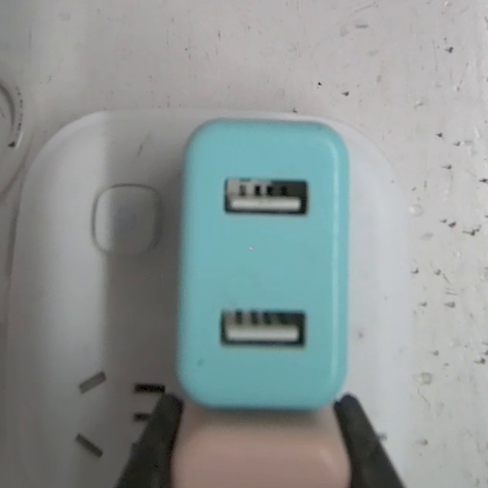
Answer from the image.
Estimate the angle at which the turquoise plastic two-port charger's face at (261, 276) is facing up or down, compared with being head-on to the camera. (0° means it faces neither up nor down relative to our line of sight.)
down by 12°
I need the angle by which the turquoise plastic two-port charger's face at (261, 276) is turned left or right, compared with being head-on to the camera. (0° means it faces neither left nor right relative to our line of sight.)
right by 2°
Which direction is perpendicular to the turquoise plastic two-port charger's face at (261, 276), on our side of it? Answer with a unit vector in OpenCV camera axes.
[0.01, 0.15, -0.99]
